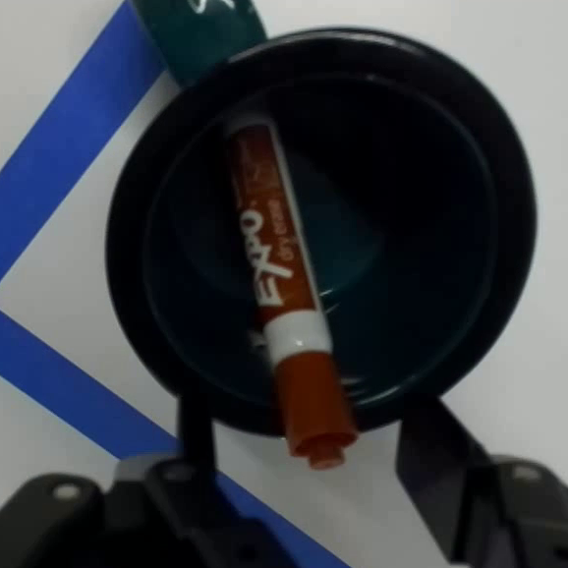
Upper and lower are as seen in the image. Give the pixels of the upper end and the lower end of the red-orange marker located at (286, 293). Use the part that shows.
(243, 113) and (328, 468)
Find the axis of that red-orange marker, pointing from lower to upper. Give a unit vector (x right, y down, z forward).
[-0.21, -0.85, 0.49]
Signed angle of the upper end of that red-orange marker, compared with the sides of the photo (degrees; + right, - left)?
-14
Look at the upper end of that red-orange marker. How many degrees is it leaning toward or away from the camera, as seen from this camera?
30 degrees away from the camera
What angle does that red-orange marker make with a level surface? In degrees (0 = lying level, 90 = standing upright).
47 degrees
